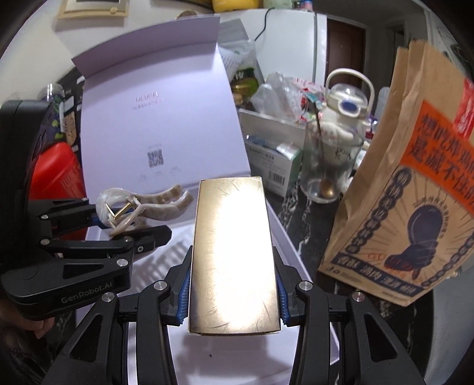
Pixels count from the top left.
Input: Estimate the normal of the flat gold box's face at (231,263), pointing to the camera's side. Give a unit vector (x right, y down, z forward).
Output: (-0.08, -0.65, -0.76)
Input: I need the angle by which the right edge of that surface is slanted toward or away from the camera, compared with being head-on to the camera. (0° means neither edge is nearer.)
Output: Toward the camera by 6 degrees.
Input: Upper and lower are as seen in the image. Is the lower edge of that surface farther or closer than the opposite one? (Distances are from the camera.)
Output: Closer.
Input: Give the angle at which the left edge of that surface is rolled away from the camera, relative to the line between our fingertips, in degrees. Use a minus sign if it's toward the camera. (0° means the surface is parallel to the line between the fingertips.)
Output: 5
